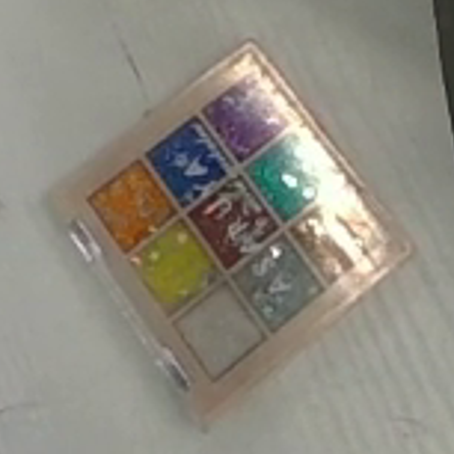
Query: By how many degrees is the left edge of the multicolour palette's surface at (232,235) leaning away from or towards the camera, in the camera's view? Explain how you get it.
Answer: Normal (right, down, forward): [0.07, -0.03, -1.00]
Result: 4° towards.
